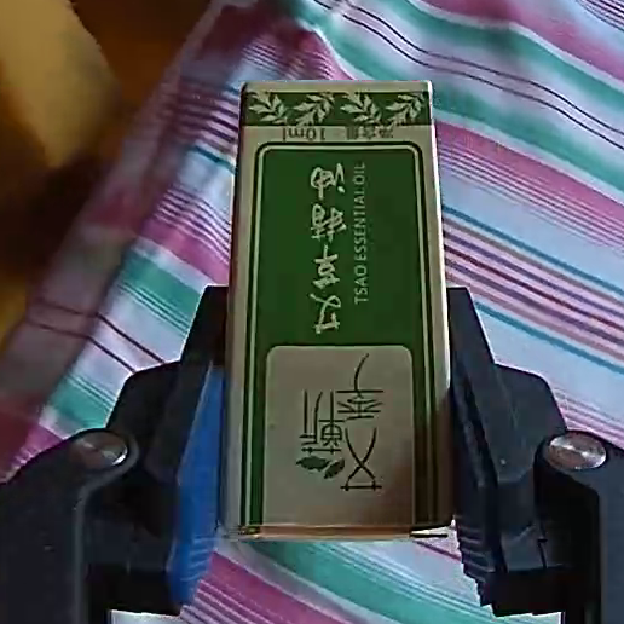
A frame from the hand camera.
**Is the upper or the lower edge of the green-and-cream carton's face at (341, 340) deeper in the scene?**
The upper edge.

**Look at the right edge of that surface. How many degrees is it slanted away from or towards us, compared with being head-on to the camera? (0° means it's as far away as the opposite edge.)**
Towards us by 2°.

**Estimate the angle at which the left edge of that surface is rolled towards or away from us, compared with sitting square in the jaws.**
Away from us by 3°.

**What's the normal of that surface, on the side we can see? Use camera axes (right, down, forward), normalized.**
(-0.06, -0.26, -0.96)

